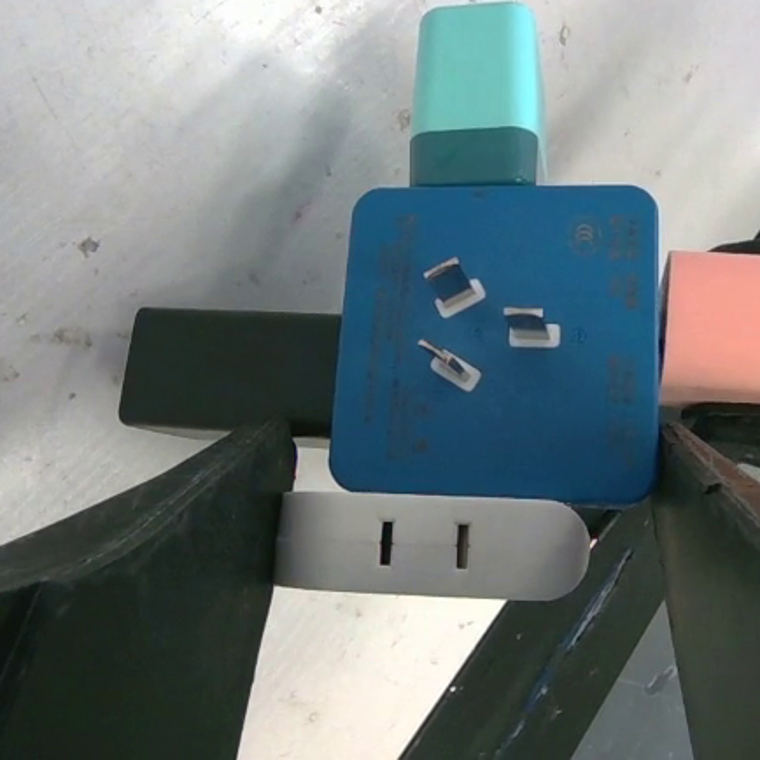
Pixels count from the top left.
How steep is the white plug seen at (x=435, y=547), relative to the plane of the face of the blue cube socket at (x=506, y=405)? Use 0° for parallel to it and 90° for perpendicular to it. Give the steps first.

Ends: left (x=277, y=540); right (x=589, y=553)
Axis, right to left (right, down, forward): [-0.97, -0.02, 0.24]
Other normal: [-0.26, -0.22, -0.94]
Result: 2°

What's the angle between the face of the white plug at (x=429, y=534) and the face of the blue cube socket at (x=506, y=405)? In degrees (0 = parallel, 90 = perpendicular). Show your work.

Normal (right, down, forward): [-0.23, -0.21, -0.95]
Other normal: [-0.26, -0.22, -0.94]
Result: 2°

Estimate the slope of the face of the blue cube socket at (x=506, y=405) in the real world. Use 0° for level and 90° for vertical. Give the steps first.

Normal (right, down, forward): [-0.26, -0.22, -0.94]
Up: [0.63, 0.26, -0.73]
Result: 63°

